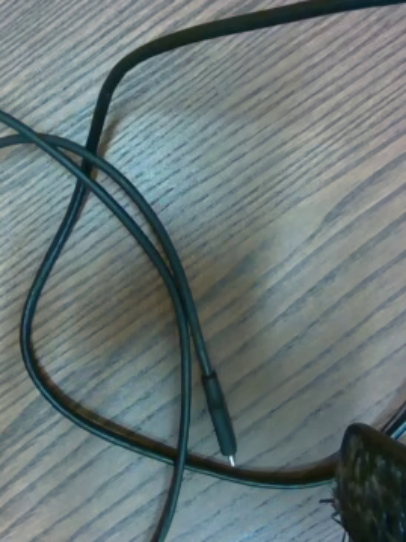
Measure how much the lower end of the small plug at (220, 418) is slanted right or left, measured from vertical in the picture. 15° right
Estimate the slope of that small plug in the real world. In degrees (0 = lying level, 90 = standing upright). 0°
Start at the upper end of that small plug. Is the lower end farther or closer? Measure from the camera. farther
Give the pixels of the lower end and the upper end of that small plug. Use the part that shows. (233, 465) and (209, 374)
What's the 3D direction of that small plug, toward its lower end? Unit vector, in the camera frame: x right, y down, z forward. [0.25, 0.96, 0.09]
